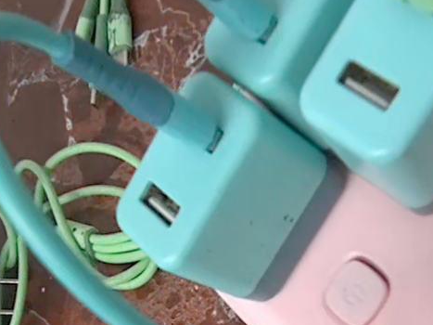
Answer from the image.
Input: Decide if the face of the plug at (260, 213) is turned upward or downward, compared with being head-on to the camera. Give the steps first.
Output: Normal (right, down, forward): (0.61, 0.44, -0.66)
Result: downward
